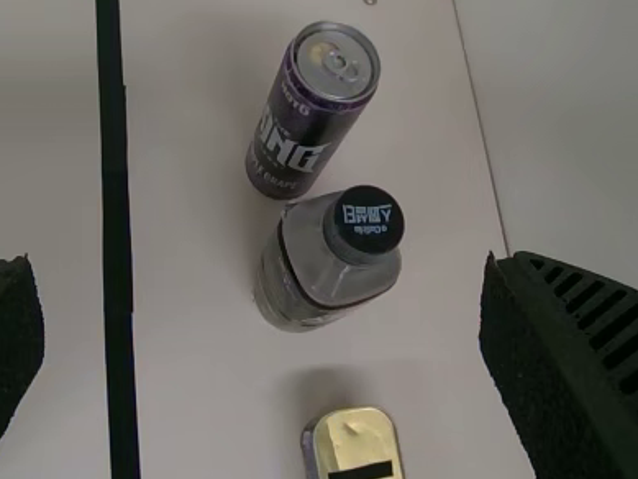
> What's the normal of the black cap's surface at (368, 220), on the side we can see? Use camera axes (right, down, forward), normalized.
x=0.28, y=-0.31, z=-0.91
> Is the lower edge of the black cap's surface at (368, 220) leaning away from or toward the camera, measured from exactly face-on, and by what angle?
21° toward the camera
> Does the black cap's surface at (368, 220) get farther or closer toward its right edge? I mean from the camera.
farther
